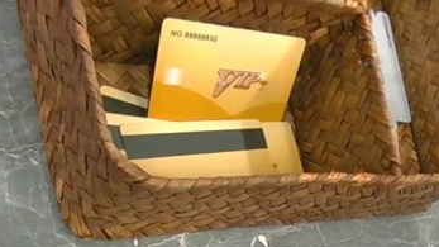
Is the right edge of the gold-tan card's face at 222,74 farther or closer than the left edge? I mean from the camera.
Farther.
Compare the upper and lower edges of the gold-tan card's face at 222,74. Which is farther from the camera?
Lower.
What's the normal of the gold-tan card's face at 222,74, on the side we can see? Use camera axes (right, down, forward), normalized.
[0.43, 0.48, -0.77]
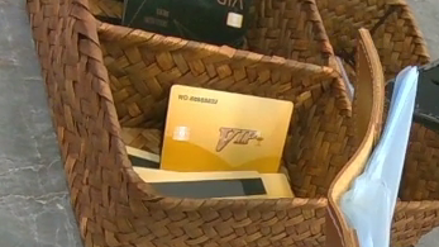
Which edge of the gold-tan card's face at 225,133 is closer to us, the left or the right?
Left.
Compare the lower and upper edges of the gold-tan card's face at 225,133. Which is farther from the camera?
Lower.
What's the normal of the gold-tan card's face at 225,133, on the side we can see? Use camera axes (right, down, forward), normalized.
[0.45, 0.32, -0.83]
